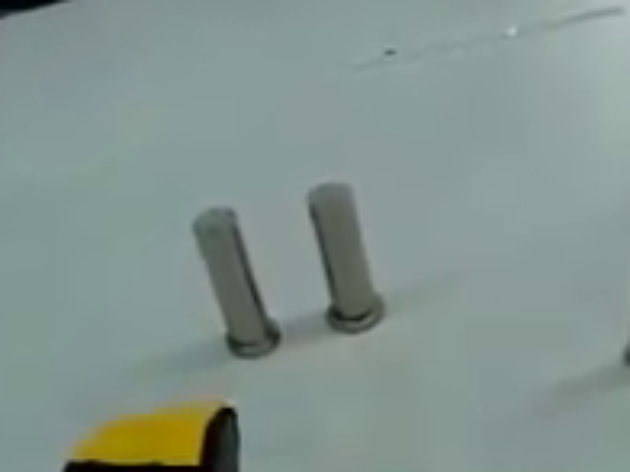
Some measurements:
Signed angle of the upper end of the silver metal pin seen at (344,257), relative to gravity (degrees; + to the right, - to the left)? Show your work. Ends: upper (328,183); lower (362,331)
Axis, lower to upper (right, down, forward): [-0.19, -0.83, -0.53]
Up: [-0.17, -0.81, -0.55]
Result: -1
